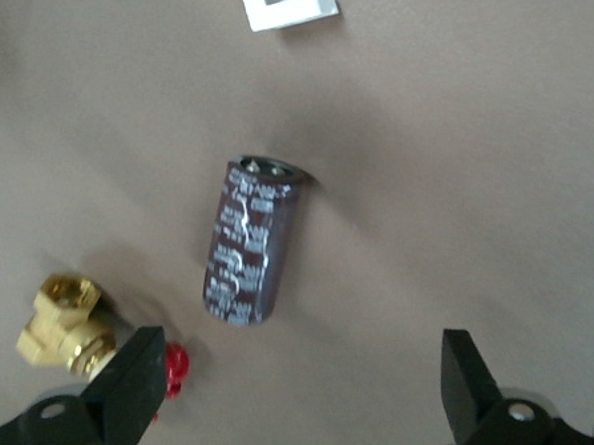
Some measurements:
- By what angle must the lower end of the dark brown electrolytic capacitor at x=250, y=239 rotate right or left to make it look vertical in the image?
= turn it right by 11°
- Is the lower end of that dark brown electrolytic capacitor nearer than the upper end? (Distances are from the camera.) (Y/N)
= N
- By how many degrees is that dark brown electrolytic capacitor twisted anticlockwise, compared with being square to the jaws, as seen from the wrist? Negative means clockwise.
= -14
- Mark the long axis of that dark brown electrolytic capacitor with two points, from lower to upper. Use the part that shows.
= x=234, y=324 and x=266, y=158
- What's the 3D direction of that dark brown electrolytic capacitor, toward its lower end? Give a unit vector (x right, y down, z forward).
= (-0.19, 0.91, 0.37)
